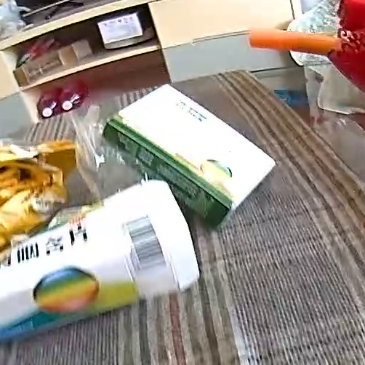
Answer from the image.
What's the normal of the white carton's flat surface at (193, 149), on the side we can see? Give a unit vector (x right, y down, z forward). (0.33, -0.63, -0.70)
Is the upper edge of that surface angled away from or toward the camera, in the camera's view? Away from the camera
